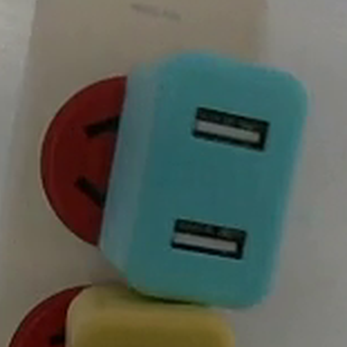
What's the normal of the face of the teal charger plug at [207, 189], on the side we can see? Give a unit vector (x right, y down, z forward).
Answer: x=0.12, y=0.02, z=-0.99
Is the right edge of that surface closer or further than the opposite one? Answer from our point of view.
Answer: further
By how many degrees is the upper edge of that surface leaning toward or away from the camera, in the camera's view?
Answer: toward by 2°
